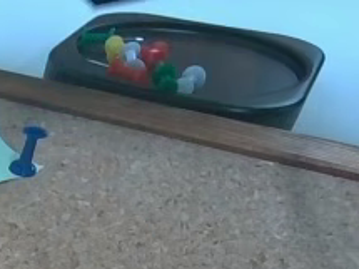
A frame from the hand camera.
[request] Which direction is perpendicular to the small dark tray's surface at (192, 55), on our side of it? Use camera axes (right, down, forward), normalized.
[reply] [0.26, -0.88, -0.39]
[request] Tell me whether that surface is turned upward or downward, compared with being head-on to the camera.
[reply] Upward.
